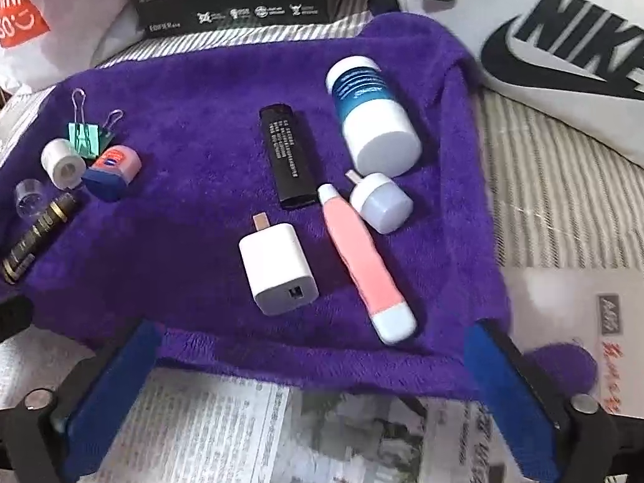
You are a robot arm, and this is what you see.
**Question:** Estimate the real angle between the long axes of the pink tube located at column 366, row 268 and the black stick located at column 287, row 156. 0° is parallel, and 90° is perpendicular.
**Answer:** 7 deg

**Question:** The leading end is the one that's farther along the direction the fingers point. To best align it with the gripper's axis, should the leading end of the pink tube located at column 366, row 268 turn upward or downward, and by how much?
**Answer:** Turn it downward by 36 deg

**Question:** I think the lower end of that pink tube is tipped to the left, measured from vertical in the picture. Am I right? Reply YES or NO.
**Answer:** NO

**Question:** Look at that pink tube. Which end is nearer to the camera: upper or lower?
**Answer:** The lower end

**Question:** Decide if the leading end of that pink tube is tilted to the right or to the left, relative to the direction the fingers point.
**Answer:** To the left

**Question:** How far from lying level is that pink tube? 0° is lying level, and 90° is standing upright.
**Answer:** 0 deg

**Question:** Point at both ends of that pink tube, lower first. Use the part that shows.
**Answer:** column 402, row 340 and column 330, row 196

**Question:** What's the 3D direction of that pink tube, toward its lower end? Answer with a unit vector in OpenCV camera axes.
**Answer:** (0.35, 0.78, -0.53)

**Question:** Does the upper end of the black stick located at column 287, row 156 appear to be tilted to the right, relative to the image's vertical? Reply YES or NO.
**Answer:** NO

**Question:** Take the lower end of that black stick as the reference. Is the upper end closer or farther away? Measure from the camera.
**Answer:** Farther away

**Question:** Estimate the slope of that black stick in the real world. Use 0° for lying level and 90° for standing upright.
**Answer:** 2 deg

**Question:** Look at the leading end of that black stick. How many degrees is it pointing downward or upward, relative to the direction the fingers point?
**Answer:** Upward by 40 deg

